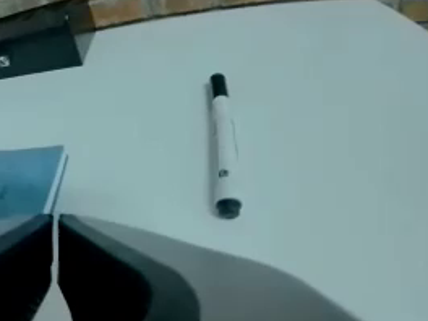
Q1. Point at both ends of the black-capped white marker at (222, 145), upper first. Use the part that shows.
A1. (216, 73) and (222, 219)

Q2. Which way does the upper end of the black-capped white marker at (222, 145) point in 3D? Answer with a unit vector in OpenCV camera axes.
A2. (0.01, -0.76, 0.65)

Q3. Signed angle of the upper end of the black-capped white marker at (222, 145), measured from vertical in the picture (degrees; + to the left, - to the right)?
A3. 2

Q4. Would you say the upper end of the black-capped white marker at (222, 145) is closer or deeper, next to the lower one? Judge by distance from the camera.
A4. Deeper.

